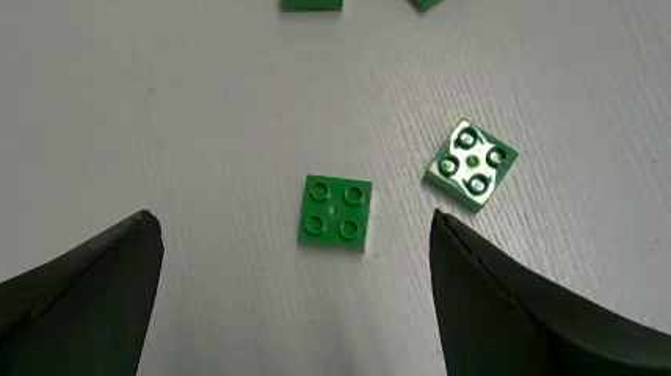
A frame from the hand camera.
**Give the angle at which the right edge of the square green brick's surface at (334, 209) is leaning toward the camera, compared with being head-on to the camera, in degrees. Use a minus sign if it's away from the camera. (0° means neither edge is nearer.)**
5

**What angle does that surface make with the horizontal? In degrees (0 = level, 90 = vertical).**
1 deg

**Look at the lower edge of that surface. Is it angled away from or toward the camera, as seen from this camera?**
toward the camera

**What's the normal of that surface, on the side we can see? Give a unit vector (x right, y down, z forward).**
x=-0.09, y=-0.20, z=-0.98

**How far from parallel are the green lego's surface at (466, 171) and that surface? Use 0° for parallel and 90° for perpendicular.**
3 deg

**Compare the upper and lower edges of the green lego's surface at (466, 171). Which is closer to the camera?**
the lower edge

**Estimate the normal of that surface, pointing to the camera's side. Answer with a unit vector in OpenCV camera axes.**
x=-0.11, y=-0.15, z=-0.98

